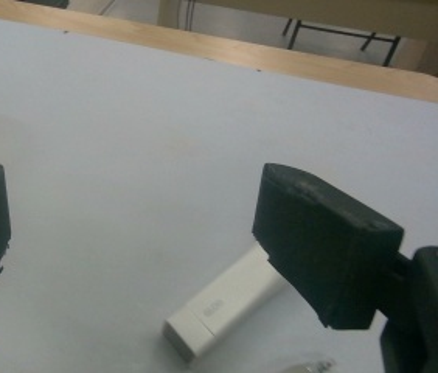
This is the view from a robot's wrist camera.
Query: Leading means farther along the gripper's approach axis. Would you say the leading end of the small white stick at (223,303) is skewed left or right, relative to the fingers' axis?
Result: Right.
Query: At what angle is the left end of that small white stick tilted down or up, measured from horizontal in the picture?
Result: Down by 40°.
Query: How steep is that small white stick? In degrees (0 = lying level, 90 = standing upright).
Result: 1°.
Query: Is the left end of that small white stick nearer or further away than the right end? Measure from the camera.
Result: Nearer.
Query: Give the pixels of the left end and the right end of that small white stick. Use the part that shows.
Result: (172,345) and (275,261)
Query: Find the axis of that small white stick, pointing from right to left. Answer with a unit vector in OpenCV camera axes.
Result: x=-0.65, y=0.43, z=-0.63
